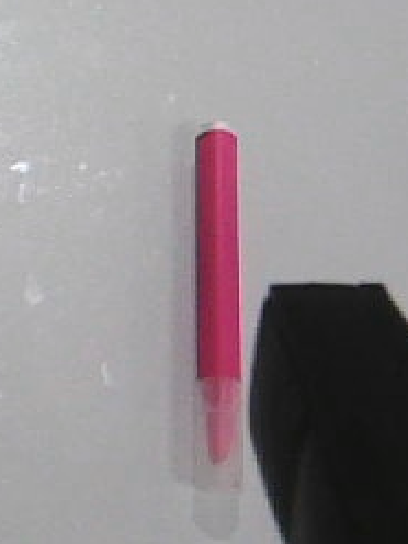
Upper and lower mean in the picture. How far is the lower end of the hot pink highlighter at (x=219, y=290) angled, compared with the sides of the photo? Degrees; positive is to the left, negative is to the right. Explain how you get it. Ends: lower (x=221, y=464); upper (x=216, y=126)
Result: -1
